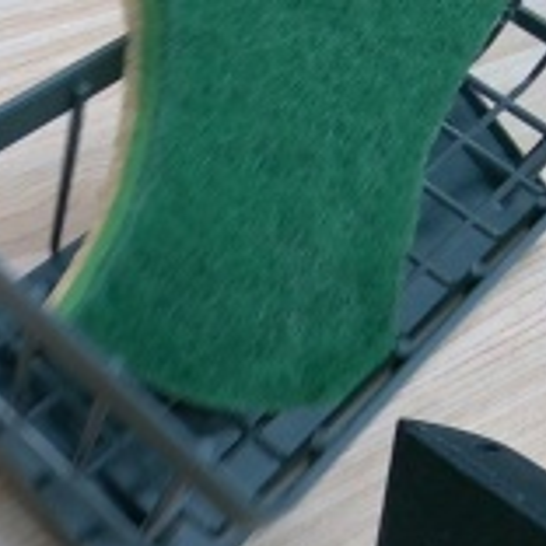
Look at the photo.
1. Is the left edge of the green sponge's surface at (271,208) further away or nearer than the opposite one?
nearer
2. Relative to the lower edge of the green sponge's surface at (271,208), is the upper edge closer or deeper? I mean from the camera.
closer
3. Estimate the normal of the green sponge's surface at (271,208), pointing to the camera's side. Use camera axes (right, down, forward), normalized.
(0.43, 0.21, -0.88)
